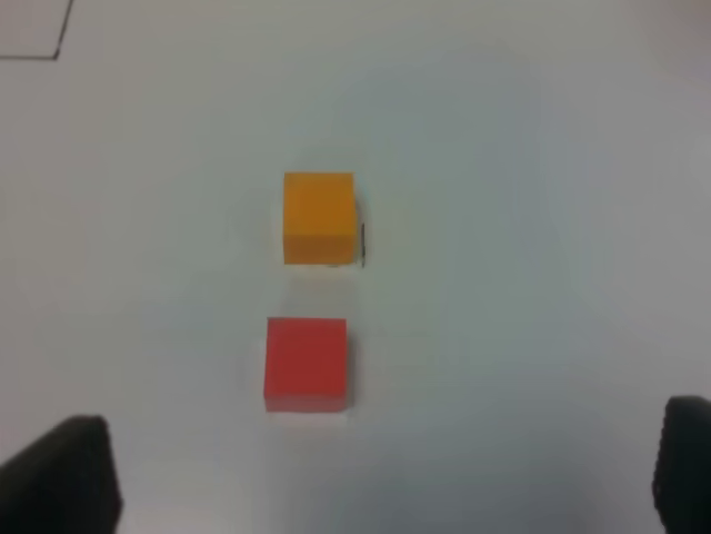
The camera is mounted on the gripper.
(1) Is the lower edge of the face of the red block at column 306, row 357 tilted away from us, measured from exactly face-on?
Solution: No
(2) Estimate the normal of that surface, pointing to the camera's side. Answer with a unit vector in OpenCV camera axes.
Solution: [0.08, -0.39, -0.92]
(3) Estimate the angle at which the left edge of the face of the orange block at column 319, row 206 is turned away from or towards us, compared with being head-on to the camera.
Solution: Towards us by 1 degree
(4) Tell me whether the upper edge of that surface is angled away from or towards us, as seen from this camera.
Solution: Away from us
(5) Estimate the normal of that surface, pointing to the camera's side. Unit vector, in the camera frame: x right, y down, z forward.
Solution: [0.06, -0.42, -0.91]
